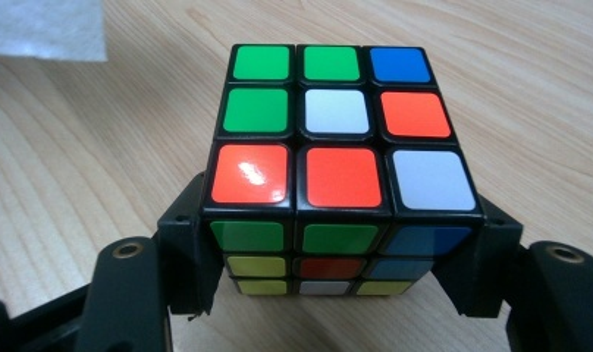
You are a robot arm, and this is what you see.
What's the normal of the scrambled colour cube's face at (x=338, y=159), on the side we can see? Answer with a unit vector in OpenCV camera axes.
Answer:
[0.03, -0.50, -0.87]
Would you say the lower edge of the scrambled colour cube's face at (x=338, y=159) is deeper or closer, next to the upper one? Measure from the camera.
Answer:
Closer.
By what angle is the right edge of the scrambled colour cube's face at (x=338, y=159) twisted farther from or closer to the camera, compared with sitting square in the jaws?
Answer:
0 deg.
